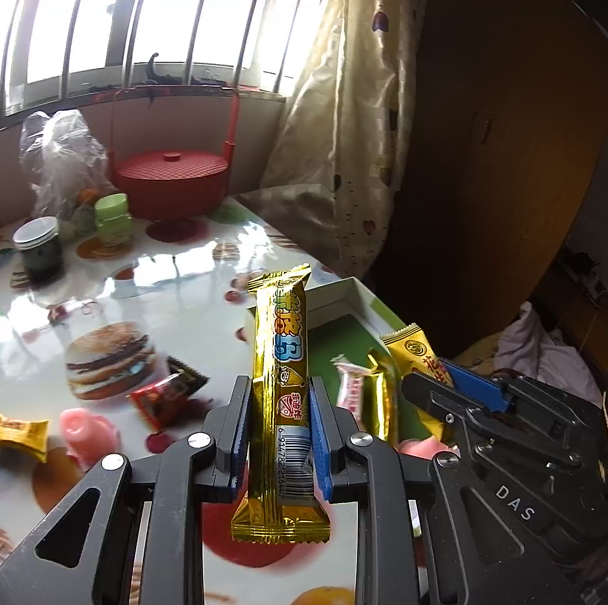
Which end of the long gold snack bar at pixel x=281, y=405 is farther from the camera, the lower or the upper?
The upper end.
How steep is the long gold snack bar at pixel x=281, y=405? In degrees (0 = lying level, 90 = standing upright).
12 degrees.
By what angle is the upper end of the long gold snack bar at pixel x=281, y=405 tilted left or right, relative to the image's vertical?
0 degrees.
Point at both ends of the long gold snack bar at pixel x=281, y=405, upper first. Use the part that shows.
x=281, y=264 and x=281, y=543
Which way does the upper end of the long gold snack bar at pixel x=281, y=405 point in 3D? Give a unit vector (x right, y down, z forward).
x=-0.05, y=-0.81, z=0.58
